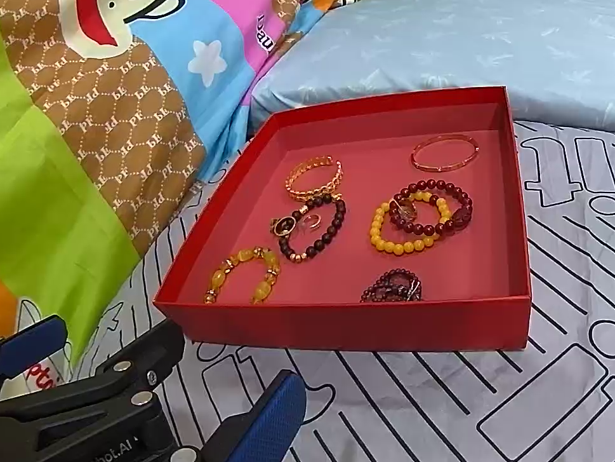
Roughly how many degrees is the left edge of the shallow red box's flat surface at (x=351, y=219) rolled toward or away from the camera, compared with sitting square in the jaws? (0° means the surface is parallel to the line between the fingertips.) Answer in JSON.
{"direction": "away", "degrees": 4}

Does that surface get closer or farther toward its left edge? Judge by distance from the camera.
farther

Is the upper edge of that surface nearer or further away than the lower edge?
further away

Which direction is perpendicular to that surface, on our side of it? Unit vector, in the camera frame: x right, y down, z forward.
[-0.35, -0.70, -0.62]

